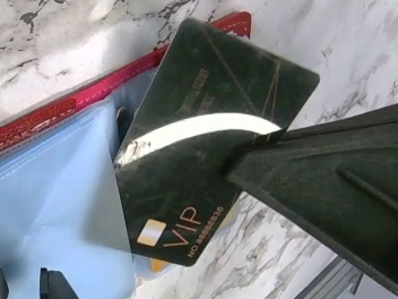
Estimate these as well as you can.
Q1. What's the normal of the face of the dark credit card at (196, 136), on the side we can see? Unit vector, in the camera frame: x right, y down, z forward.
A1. [0.33, 0.37, -0.87]

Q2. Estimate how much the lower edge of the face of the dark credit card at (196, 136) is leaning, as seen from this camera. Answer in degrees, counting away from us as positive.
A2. 21

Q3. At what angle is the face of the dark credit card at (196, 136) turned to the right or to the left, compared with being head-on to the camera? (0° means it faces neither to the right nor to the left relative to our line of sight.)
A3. 20° right

